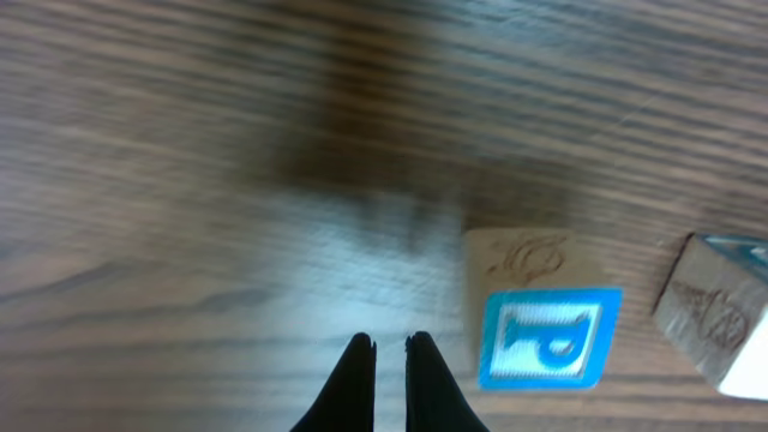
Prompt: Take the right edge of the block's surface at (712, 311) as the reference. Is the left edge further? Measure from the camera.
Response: yes

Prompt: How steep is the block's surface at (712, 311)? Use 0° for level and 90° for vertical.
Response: 88 degrees

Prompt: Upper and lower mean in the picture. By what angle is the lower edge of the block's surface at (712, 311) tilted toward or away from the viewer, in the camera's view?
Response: toward by 4 degrees

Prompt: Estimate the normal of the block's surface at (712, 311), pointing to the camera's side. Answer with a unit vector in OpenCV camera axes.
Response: x=-0.99, y=-0.10, z=0.02

